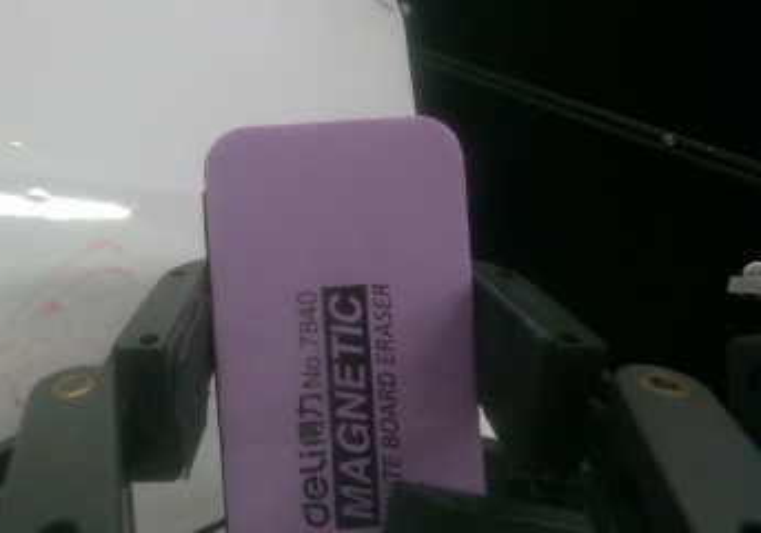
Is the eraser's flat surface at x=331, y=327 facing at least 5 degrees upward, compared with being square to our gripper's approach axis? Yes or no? yes
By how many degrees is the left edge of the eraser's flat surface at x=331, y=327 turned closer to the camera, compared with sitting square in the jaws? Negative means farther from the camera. 0
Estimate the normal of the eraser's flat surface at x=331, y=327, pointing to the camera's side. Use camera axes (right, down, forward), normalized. x=0.19, y=-0.08, z=-0.98
